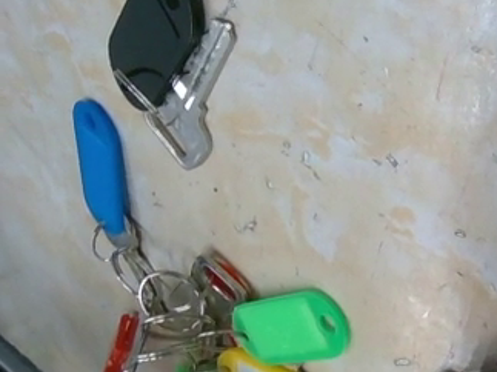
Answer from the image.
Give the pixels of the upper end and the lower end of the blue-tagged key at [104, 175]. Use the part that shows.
[91, 100] and [116, 247]

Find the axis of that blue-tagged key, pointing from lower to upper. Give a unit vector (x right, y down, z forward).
(0.01, -0.89, -0.46)

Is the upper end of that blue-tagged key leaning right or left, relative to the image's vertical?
Left

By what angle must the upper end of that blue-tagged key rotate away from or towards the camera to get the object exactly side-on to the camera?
Turn it away from the camera by 27°

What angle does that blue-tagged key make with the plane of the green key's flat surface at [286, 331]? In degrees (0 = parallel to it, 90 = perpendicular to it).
1°

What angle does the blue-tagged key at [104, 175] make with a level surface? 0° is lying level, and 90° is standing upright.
4°

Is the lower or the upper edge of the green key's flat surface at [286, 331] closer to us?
Upper

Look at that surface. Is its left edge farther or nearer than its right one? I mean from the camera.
Farther

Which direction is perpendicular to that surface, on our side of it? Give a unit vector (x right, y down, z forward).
(-0.71, 0.32, -0.63)

